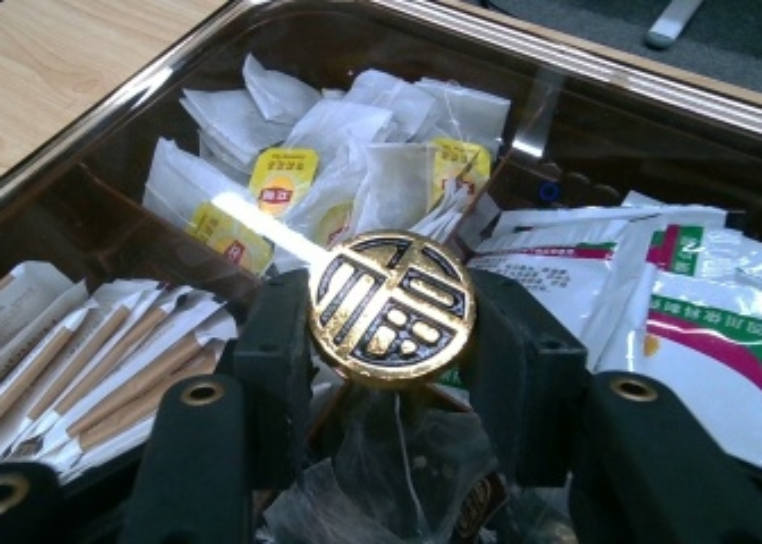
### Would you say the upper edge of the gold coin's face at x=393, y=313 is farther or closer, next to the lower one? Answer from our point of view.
Farther.

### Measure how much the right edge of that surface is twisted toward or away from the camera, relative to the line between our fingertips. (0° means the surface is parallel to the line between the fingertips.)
4° toward.

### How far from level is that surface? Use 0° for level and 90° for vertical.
2°.

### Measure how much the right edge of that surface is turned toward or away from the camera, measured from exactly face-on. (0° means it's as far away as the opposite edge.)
1° away.

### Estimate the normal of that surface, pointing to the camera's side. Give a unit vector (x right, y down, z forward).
[-0.01, -0.55, -0.83]

